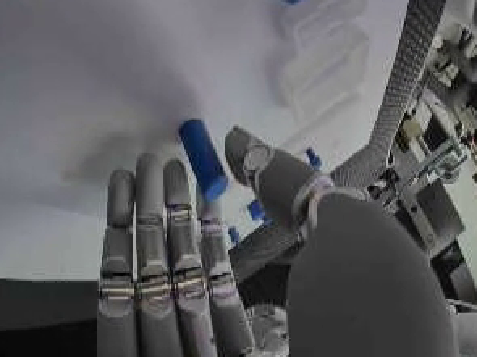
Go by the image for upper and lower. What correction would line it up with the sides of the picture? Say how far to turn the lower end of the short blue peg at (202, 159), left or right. turn it 21° left
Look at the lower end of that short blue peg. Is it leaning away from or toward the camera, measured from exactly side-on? toward the camera
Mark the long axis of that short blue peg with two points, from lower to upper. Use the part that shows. (218, 197) and (187, 120)
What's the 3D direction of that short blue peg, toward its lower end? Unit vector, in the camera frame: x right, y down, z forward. (0.44, 0.79, -0.44)
